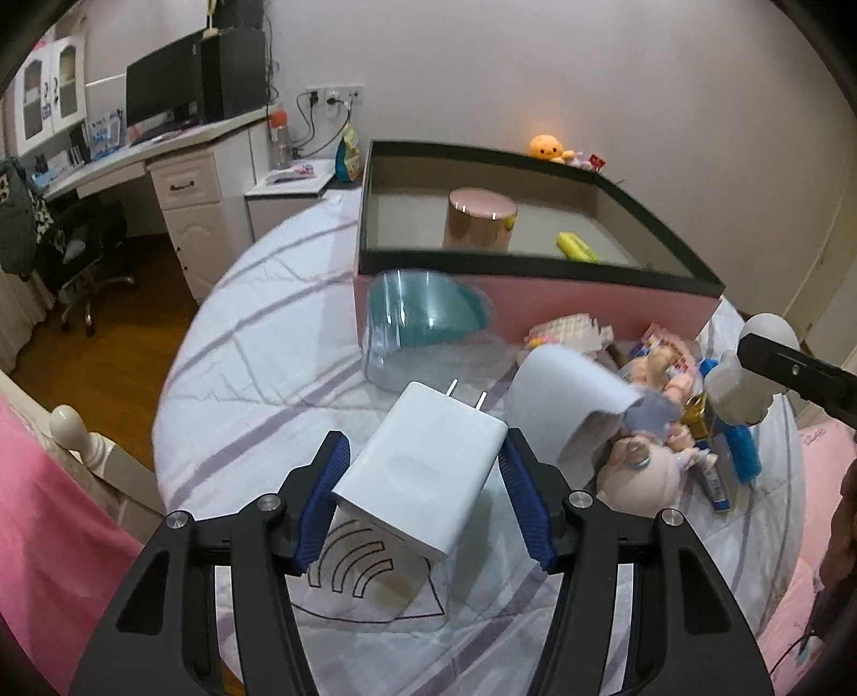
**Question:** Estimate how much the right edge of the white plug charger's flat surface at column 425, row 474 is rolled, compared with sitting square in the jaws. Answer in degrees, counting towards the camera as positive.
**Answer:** -5

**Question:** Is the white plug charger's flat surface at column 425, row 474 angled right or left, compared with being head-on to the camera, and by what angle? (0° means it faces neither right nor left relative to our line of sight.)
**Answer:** 7 degrees right

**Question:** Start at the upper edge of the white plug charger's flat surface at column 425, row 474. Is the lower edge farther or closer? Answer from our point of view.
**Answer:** Closer

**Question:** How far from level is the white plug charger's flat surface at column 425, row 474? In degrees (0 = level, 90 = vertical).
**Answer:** 2 degrees

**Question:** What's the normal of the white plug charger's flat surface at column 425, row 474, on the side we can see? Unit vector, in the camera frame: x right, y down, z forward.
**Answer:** x=0.12, y=-0.64, z=-0.76

